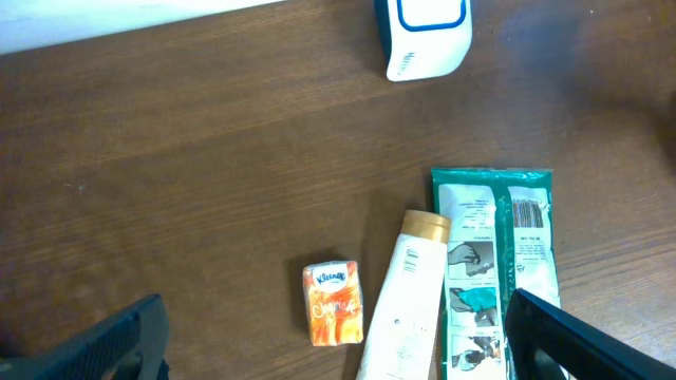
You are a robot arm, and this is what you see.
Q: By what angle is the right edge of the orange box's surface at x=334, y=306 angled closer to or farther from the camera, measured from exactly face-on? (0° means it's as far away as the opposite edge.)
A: Farther by 2 degrees.
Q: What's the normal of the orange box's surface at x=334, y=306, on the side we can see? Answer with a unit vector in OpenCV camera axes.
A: (0.04, -0.19, -0.98)
